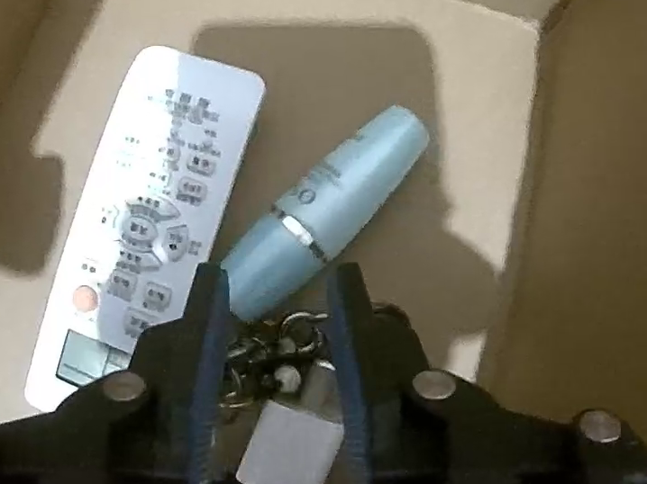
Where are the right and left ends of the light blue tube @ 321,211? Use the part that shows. 415,116 and 225,303
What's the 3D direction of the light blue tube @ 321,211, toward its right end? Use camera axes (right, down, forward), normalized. x=0.70, y=-0.70, z=0.15
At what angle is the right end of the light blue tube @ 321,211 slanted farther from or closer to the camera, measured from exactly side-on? Farther by 11°
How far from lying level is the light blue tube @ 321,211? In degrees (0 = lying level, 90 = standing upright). 1°
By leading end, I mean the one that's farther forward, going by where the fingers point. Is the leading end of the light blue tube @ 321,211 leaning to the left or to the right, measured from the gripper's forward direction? Right
